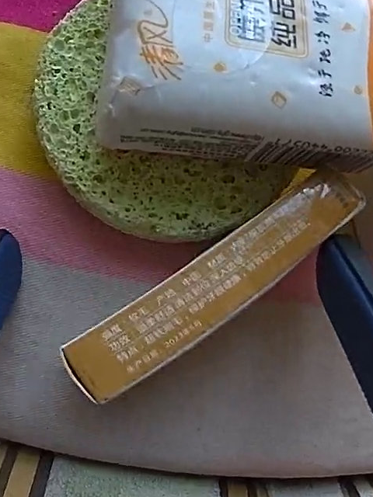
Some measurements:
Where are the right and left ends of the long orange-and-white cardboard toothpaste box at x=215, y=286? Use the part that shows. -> x=348, y=179 and x=75, y=382
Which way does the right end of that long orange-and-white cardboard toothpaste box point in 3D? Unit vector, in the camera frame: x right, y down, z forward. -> (0.79, -0.57, 0.23)
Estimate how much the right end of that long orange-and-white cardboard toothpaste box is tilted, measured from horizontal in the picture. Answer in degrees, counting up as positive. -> 37
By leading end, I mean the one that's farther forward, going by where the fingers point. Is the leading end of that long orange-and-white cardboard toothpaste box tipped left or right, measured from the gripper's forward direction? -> Right.
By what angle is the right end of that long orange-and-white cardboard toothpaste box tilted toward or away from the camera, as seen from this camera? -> Away from the camera by 15 deg.
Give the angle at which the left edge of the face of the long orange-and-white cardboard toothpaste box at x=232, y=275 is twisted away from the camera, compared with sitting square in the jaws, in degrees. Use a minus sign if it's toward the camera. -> -7
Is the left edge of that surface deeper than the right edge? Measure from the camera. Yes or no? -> No.
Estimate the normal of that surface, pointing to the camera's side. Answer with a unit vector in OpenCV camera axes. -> (0.18, -0.16, -0.97)
